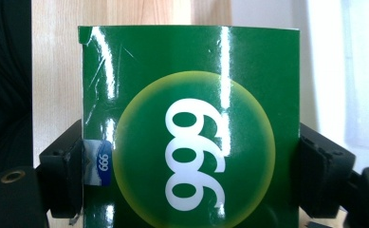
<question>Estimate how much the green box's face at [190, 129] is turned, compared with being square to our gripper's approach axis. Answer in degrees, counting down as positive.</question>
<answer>-16</answer>
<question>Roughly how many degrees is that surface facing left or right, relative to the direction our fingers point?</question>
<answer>0 degrees.</answer>
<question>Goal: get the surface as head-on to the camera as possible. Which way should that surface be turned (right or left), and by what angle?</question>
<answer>Turn it 7 degrees left.</answer>
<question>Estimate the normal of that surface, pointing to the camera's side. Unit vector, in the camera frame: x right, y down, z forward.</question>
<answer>(0.09, 0.04, -0.99)</answer>
